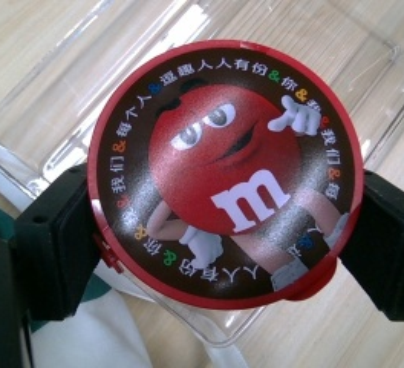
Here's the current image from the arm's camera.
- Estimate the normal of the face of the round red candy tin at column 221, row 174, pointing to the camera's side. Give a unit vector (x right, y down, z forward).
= (0.03, -0.12, -0.99)
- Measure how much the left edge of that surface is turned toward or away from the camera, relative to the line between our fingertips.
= 0°.
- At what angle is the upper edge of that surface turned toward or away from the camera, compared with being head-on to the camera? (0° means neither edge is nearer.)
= Away by 8°.
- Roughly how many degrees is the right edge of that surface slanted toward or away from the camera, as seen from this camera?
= Away by 5°.
